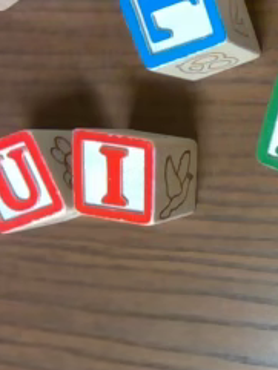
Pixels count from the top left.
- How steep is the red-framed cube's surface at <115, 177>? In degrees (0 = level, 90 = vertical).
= 0 deg
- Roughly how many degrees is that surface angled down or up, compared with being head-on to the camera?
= 7 deg down
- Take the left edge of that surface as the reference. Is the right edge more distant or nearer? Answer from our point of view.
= nearer
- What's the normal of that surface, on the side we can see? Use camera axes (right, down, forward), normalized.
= x=-0.53, y=0.11, z=-0.84
